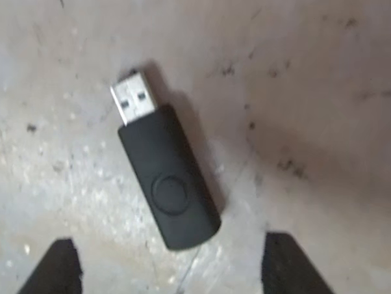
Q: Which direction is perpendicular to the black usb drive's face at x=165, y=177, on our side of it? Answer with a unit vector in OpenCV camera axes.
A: (-0.11, 0.25, -0.96)
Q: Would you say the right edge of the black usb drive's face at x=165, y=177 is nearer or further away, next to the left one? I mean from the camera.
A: Nearer.
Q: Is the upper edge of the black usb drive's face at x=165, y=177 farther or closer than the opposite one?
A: Closer.
